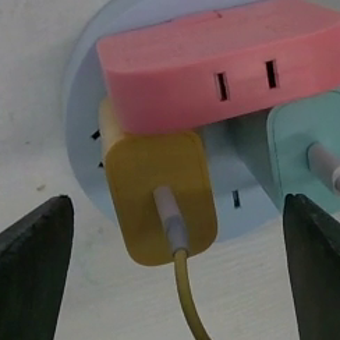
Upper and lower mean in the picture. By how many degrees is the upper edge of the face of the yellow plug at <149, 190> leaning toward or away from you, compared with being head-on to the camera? Toward by 26°
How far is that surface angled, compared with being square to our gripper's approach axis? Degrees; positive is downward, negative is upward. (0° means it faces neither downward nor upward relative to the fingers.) -29
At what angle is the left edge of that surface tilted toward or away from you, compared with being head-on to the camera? Toward by 8°
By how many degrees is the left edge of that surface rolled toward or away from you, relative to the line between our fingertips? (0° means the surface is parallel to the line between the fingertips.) Toward by 12°
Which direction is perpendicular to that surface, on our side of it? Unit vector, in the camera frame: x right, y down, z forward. (0.16, 0.41, -0.90)
